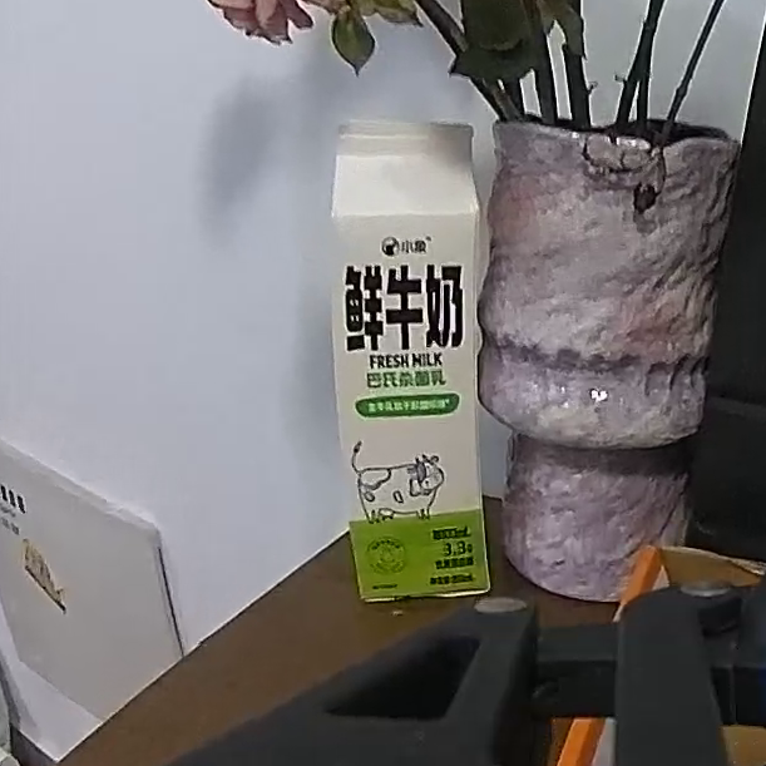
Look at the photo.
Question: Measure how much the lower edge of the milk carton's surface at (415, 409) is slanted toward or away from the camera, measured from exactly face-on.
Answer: away by 20 deg

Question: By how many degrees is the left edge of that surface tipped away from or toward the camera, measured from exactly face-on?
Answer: toward by 4 deg

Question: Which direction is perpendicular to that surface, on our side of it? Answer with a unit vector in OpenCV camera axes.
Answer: (0.02, 0.32, -0.95)

